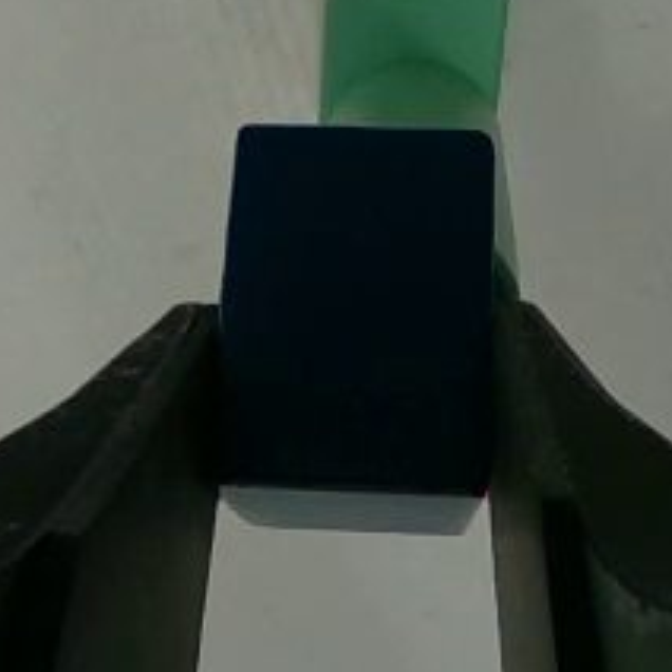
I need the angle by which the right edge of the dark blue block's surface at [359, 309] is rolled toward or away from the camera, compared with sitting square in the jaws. 1° away from the camera
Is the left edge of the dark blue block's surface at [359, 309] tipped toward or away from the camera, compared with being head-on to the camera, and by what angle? 1° away from the camera
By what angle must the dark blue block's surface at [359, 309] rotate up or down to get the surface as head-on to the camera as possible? turn it 13° down
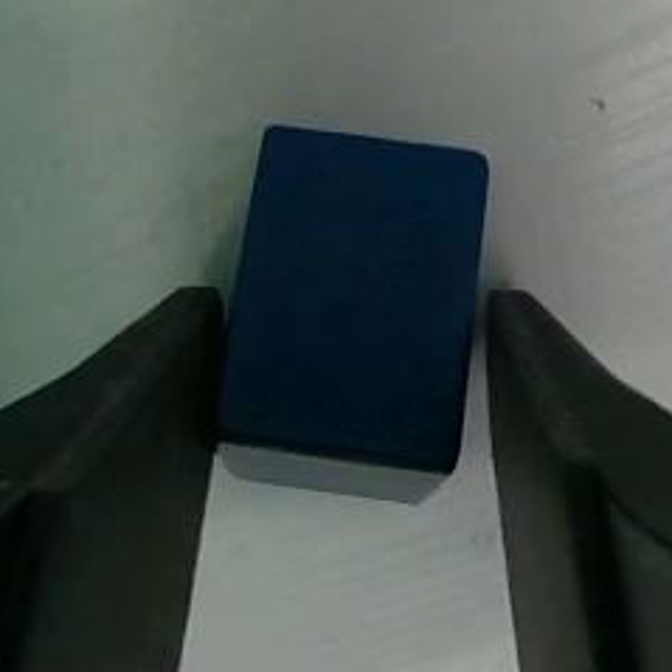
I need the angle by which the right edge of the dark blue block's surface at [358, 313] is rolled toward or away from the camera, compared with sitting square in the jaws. 1° away from the camera
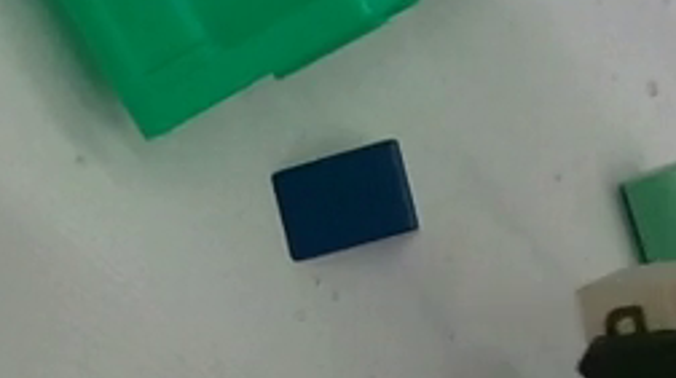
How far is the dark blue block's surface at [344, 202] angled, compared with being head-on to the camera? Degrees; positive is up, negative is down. 2
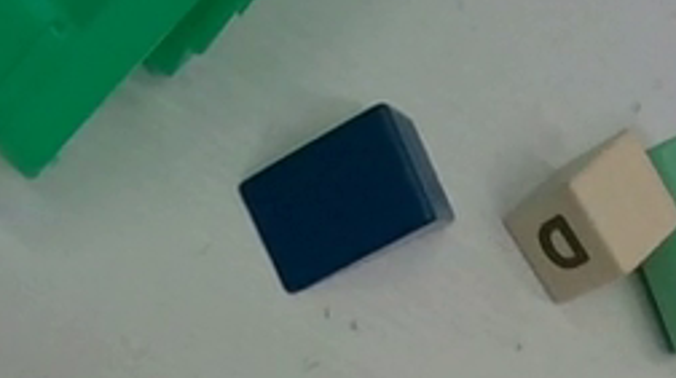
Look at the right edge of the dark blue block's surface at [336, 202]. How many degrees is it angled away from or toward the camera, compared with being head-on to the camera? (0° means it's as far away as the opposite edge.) 9° toward the camera
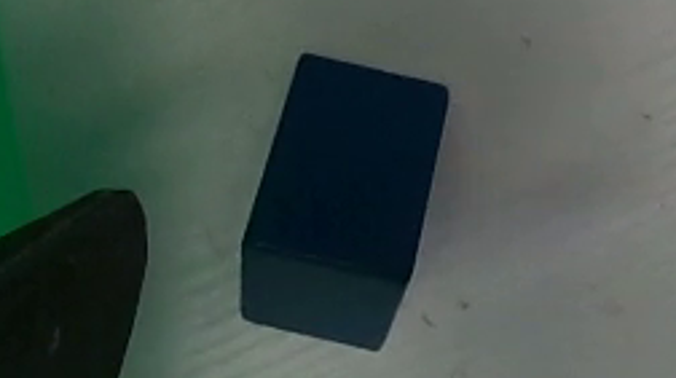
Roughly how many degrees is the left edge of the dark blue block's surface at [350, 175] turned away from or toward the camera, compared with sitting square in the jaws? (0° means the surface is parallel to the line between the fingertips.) 11° toward the camera
